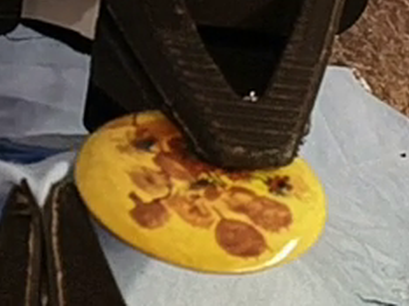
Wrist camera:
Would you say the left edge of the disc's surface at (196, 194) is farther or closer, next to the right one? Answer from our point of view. Closer
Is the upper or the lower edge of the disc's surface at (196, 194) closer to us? The lower edge
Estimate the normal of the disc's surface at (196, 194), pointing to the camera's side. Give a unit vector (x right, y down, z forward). x=0.22, y=-0.79, z=-0.57
